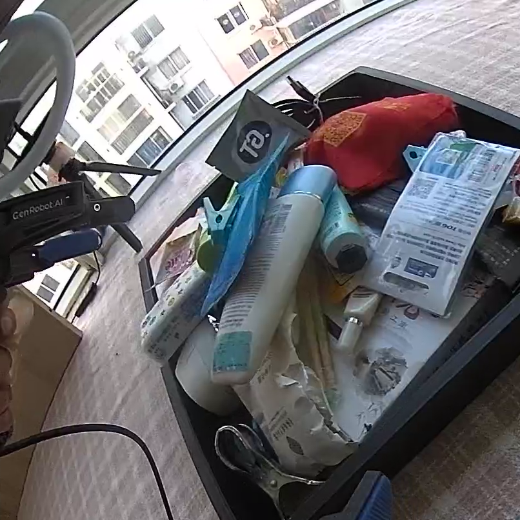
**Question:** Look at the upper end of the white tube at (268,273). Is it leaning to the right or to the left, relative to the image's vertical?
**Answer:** To the right

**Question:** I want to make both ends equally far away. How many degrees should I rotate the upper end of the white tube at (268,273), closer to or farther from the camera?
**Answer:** Turn it closer to the camera by 28°

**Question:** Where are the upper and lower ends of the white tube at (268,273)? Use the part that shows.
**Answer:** (321,164) and (229,387)

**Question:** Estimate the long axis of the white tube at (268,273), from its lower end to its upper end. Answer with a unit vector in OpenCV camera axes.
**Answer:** (0.36, -0.82, 0.45)

